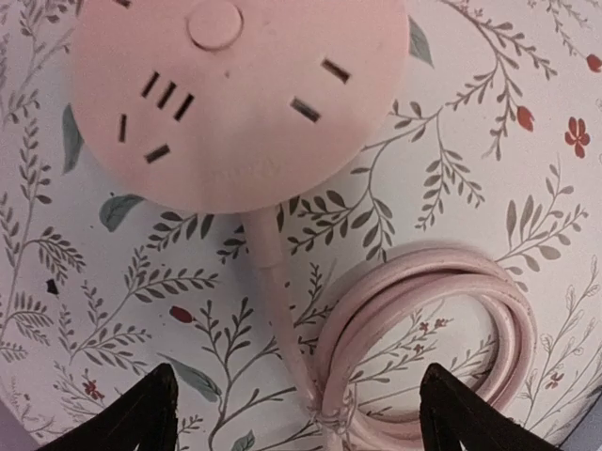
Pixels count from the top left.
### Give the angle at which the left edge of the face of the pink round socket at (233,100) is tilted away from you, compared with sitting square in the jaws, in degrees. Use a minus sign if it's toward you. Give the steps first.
Normal (right, down, forward): x=-0.04, y=0.21, z=-0.98
Line between the fingertips: x=1.00, y=0.00, z=0.01
Result: 2

